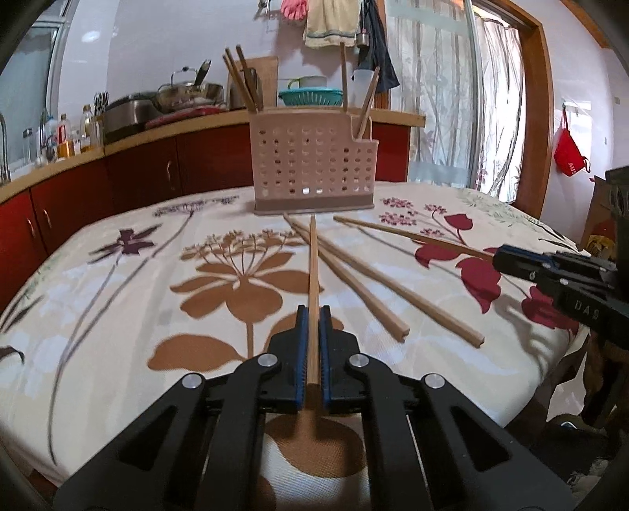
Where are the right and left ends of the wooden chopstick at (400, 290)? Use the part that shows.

(483, 343) and (316, 238)

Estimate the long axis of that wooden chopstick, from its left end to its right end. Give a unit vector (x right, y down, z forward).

[0.55, 0.39, -0.74]

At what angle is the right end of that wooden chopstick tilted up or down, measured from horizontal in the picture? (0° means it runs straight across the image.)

Down by 32 deg

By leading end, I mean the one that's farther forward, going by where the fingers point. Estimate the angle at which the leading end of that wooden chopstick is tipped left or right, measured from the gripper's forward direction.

Left by 34 deg

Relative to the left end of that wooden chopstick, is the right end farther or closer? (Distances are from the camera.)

Closer

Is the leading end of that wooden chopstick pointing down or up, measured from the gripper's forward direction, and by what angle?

Up by 12 deg

